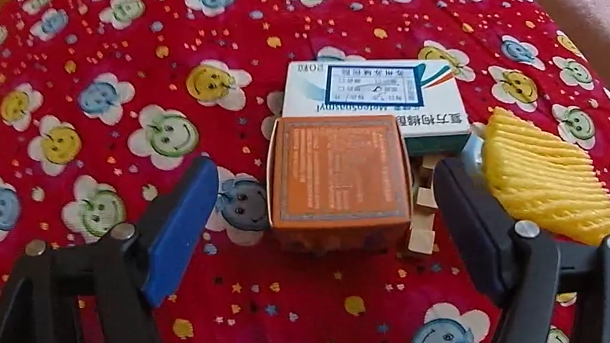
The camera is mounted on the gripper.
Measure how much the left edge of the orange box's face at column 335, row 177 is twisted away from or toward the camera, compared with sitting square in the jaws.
0°
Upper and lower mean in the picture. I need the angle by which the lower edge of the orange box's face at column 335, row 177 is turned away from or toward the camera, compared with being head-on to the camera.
22° toward the camera
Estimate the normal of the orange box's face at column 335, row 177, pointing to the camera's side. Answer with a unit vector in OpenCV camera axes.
x=-0.05, y=-0.39, z=-0.92
